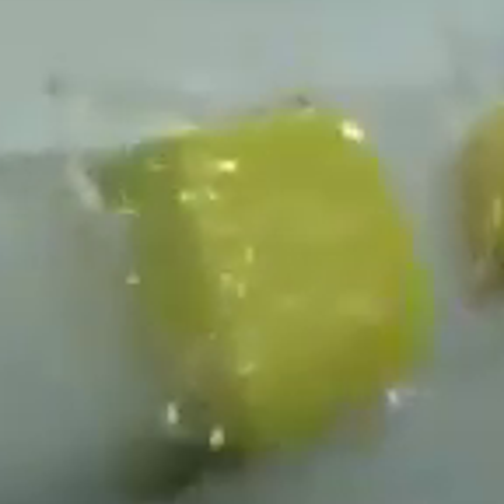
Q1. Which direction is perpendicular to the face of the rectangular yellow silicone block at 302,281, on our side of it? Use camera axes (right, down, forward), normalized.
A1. x=0.61, y=-0.10, z=-0.78

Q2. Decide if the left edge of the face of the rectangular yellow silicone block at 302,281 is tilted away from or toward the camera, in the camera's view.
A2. toward

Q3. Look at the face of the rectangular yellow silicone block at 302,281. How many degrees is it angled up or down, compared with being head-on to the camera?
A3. up by 6°

